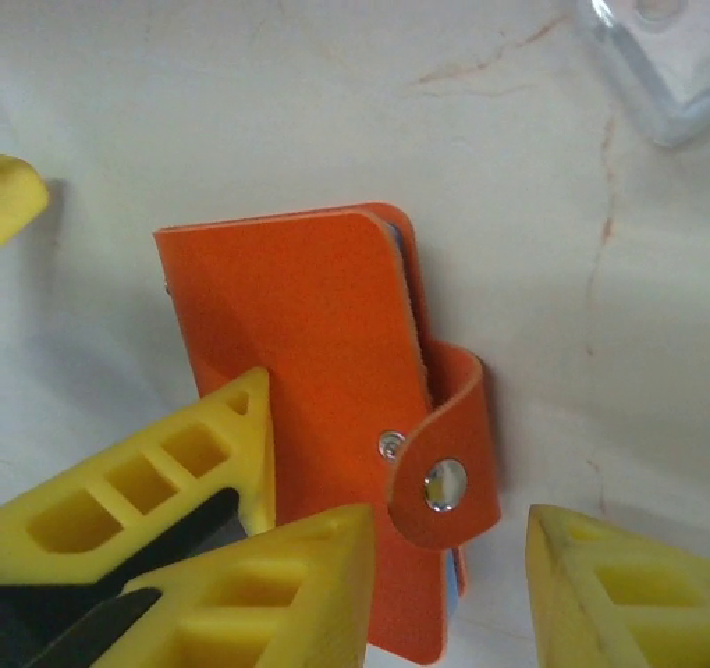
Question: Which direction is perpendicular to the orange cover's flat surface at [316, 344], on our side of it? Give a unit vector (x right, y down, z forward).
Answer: (-0.60, 0.33, -0.73)

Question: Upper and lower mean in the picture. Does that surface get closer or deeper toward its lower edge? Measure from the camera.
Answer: Deeper

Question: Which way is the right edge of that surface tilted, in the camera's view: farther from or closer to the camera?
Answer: Closer to the camera

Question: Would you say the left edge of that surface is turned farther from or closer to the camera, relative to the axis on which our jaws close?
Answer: Farther from the camera

